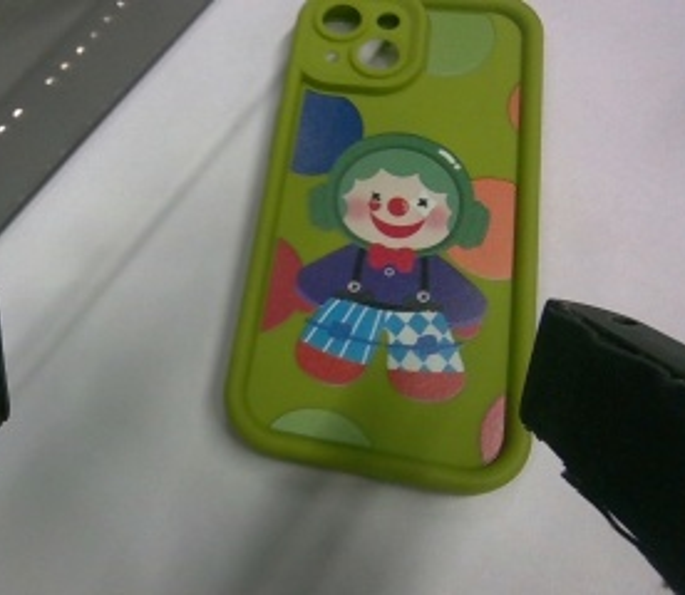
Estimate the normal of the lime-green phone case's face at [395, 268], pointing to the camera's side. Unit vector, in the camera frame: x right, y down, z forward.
x=0.12, y=-0.31, z=-0.94
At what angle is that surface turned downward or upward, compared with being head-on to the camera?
up by 21°
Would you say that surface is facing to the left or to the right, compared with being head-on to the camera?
right
